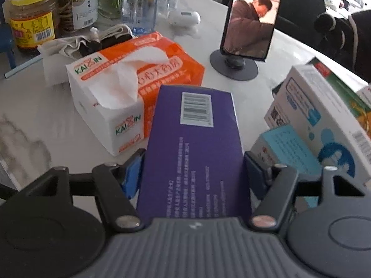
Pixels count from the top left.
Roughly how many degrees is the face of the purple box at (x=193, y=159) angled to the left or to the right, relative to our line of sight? Right by 6 degrees
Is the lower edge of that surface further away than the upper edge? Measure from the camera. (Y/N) N
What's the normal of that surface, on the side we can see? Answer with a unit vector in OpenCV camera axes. [0.06, -0.64, -0.76]
